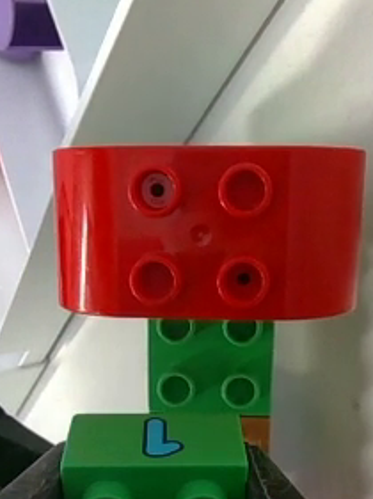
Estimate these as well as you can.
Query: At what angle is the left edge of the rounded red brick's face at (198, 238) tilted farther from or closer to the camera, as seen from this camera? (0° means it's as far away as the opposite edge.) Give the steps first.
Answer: Normal (right, down, forward): (-0.09, 0.14, -0.99)
Result: Farther from the camera by 4 degrees.
